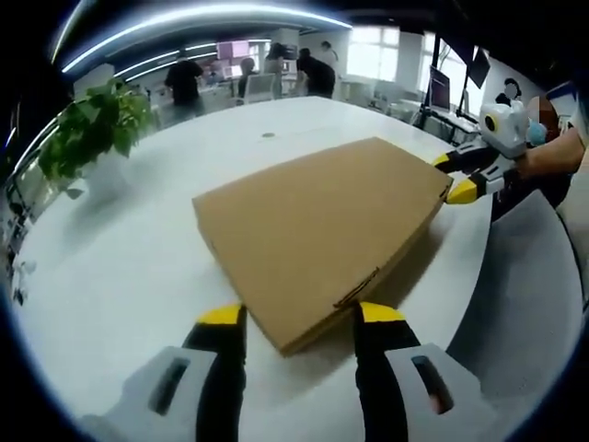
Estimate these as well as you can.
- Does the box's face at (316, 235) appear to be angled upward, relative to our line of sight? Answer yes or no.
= Yes.
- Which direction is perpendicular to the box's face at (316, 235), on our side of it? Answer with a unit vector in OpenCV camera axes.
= (0.00, -0.70, -0.71)
